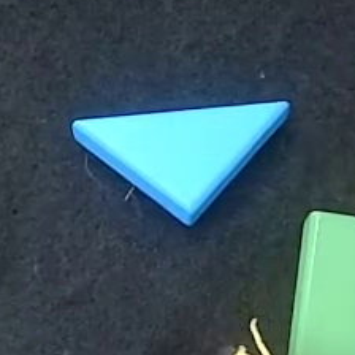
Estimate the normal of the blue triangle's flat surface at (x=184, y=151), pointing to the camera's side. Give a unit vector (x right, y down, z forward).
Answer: [-0.02, -0.41, -0.91]
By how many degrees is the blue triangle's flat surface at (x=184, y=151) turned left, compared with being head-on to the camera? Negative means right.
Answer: 1
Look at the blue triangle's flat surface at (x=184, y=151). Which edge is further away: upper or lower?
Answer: The upper edge
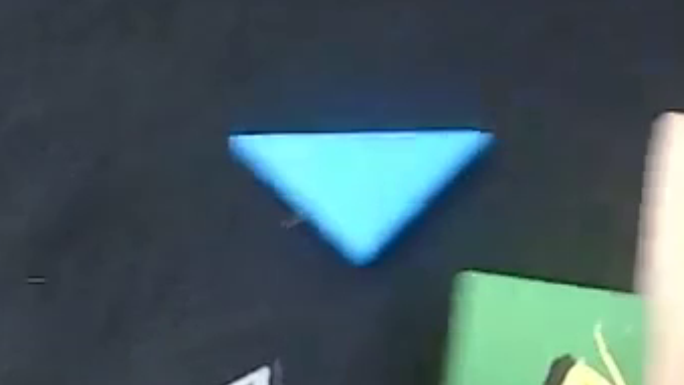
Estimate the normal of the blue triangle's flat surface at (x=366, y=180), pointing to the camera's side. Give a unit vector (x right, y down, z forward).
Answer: [-0.02, -0.28, -0.96]
